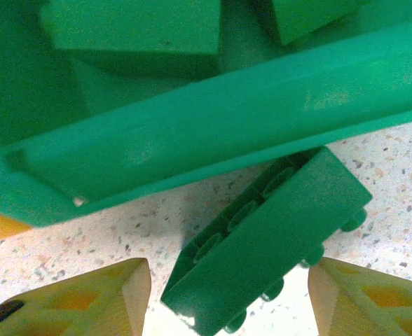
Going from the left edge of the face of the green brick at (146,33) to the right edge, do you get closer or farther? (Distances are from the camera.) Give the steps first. Normal (right, down, forward): (-0.08, 0.18, -0.98)
Result: closer
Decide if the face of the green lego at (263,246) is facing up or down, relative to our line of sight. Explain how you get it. Normal (right, down, forward): (-0.12, 0.14, -0.98)
Result: down
